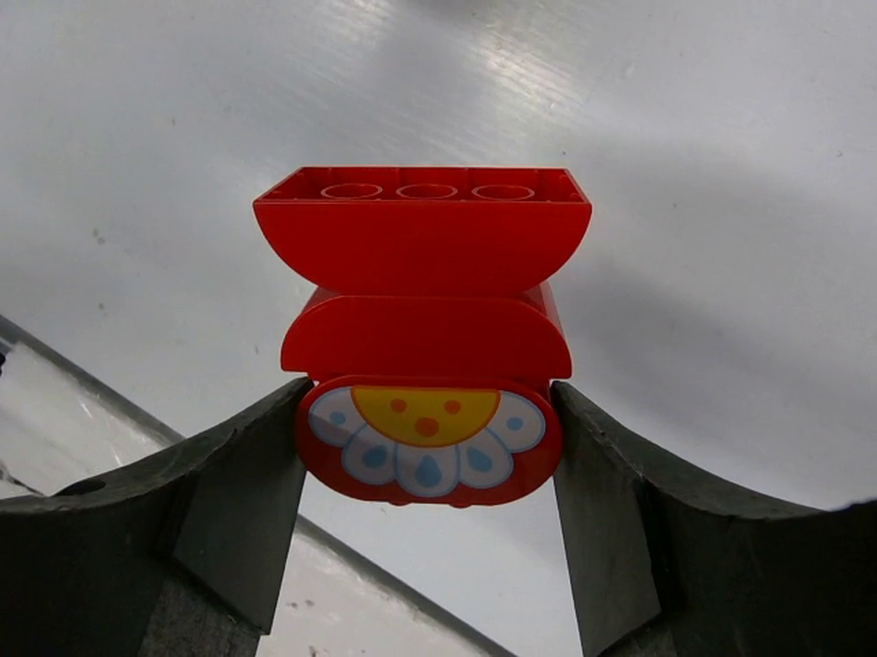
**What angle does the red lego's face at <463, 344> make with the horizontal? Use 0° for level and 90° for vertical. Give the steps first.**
Normal (right, down, forward): (-0.05, 0.45, -0.89)
Up: (-0.27, 0.21, -0.94)
Result: 19 degrees

